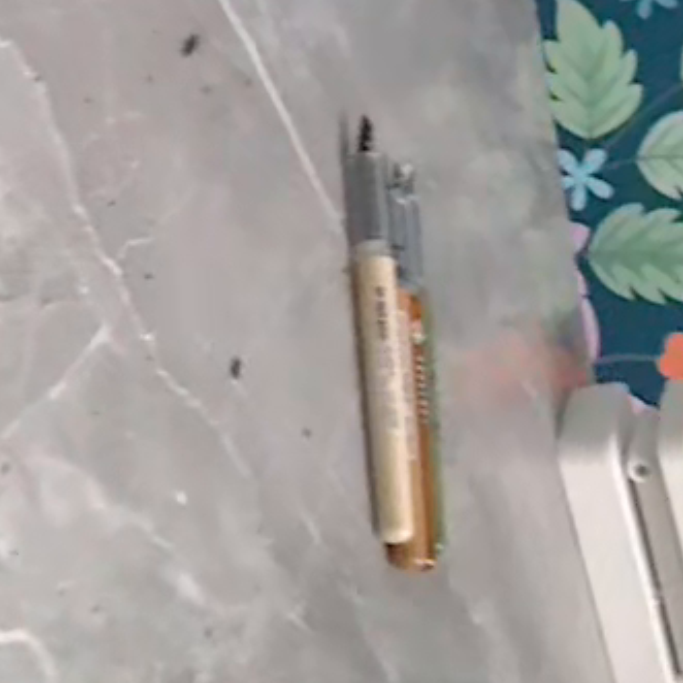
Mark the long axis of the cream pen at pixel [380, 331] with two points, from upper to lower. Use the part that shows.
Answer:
[359, 120] and [402, 549]
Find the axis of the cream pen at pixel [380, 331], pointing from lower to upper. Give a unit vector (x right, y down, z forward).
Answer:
(-0.08, -0.97, 0.22)
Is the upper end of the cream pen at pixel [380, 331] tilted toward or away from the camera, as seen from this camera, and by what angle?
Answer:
Away by 13 deg
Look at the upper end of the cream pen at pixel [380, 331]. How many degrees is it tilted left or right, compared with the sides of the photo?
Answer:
Left by 6 deg
